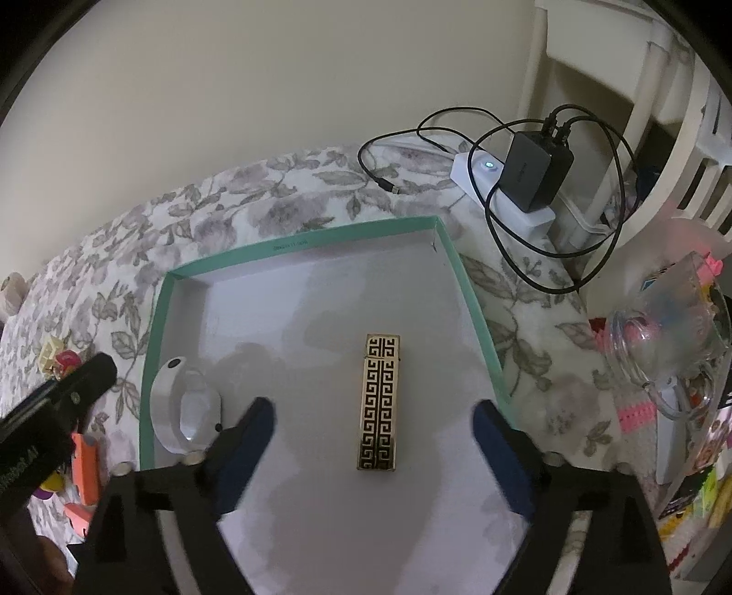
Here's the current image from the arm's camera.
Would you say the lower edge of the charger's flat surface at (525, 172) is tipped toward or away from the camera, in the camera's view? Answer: away
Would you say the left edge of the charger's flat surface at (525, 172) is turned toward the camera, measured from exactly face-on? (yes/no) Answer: no
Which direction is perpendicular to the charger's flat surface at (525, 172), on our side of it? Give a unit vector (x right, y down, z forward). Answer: x=-0.88, y=0.43, z=-0.18
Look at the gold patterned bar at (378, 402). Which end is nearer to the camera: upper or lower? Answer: lower
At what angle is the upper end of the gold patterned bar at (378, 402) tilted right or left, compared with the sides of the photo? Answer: right by 3 degrees
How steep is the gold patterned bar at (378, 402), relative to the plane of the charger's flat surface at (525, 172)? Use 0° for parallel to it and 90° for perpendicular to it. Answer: 31 degrees
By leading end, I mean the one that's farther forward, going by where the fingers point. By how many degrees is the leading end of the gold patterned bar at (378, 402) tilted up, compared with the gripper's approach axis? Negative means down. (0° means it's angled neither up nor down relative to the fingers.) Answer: 48
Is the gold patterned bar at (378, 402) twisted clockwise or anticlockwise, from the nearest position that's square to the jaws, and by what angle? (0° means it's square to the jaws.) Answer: clockwise by 4 degrees
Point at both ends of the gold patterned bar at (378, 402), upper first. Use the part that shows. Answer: (381, 334) and (374, 470)
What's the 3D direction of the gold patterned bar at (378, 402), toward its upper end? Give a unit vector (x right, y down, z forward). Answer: x=0.06, y=-0.84, z=0.53
